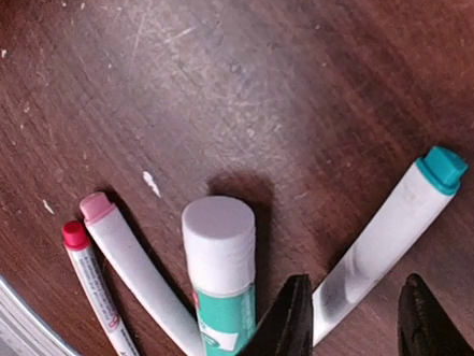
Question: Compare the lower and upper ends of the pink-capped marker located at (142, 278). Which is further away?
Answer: The lower end.

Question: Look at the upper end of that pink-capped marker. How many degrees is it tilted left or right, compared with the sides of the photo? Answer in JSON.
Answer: {"direction": "left", "degrees": 37}

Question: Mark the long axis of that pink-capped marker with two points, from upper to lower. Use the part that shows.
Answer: (88, 196) and (205, 353)

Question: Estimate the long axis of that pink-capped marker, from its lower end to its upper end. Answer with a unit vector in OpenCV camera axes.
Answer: [-0.42, -0.84, -0.35]

